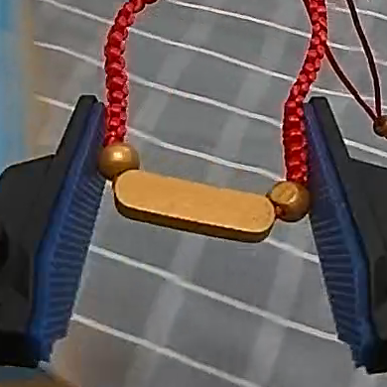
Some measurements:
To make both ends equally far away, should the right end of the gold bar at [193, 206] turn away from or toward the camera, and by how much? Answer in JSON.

{"turn": "toward", "degrees": 2}

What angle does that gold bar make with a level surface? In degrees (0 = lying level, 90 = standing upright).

9°

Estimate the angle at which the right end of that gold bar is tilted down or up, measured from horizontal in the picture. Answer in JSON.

{"direction": "down", "degrees": 13}

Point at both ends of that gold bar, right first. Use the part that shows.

[274, 223] and [112, 187]

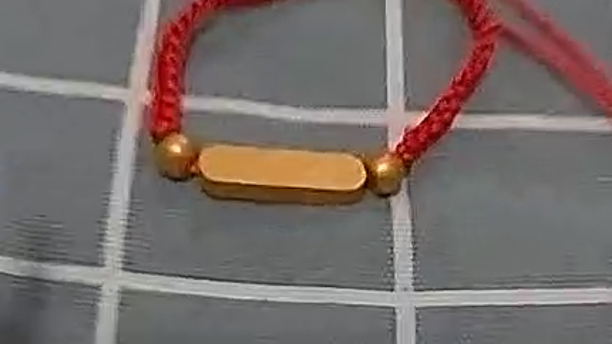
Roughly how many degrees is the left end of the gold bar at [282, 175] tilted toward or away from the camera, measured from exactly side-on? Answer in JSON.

{"direction": "none", "degrees": 0}

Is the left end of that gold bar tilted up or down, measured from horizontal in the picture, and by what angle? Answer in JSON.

{"direction": "up", "degrees": 4}

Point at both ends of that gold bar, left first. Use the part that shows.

[196, 169] and [368, 179]

